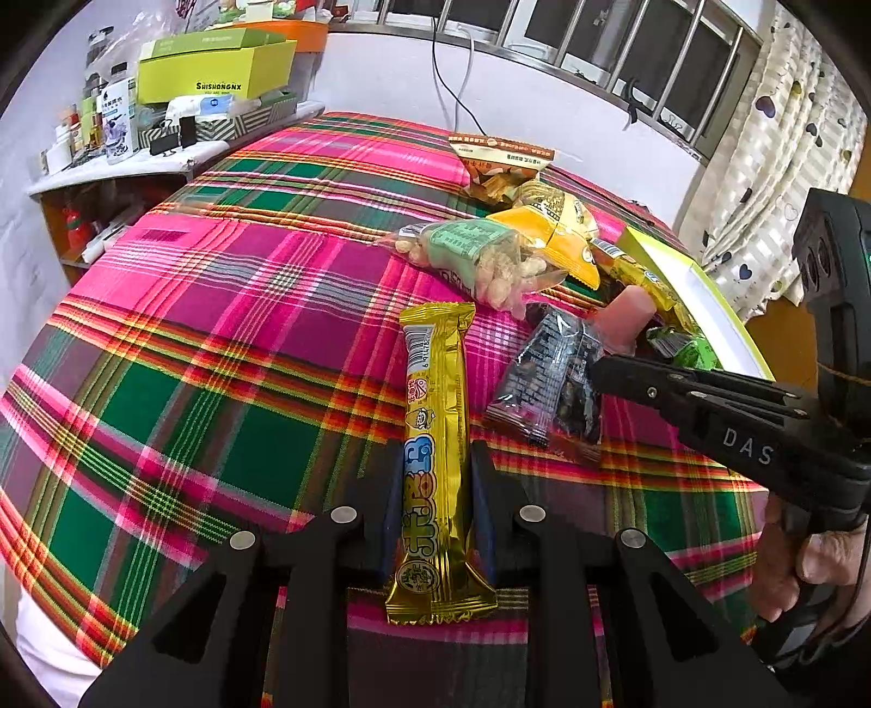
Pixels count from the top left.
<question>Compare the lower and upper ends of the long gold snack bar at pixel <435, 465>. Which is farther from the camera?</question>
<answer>The upper end.</answer>
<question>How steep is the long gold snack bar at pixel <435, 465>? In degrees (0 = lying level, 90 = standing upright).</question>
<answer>5°.</answer>
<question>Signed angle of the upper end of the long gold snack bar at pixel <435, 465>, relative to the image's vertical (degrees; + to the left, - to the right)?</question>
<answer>1</answer>
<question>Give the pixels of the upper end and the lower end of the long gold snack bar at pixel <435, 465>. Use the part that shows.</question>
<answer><433, 302> and <438, 625></answer>
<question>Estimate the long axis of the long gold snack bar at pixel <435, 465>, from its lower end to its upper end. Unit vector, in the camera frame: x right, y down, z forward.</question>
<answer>(-0.02, -0.82, 0.57)</answer>
